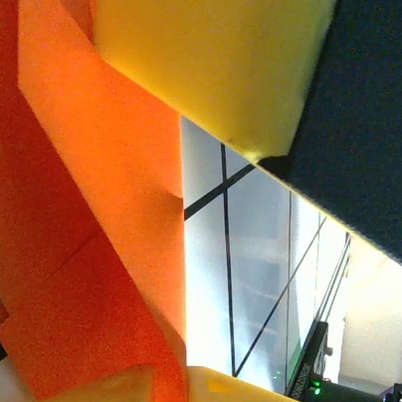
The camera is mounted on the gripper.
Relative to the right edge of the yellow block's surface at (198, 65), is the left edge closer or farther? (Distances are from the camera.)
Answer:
Farther
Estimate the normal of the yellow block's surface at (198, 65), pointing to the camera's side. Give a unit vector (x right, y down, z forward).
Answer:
(-0.57, 0.12, -0.81)
